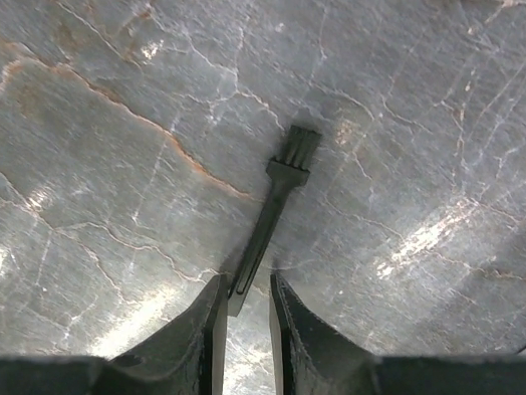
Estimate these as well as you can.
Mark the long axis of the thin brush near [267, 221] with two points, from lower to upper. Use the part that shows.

[228, 313] and [306, 128]

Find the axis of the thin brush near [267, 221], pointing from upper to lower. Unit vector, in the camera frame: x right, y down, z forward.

x=-0.34, y=0.85, z=0.41

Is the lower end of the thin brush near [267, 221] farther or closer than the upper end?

farther

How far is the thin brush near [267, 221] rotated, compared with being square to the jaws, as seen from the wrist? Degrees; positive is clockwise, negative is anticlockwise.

20

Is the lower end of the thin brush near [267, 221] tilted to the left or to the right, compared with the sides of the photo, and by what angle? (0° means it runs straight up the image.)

23° left

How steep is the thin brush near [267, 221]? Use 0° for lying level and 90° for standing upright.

1°

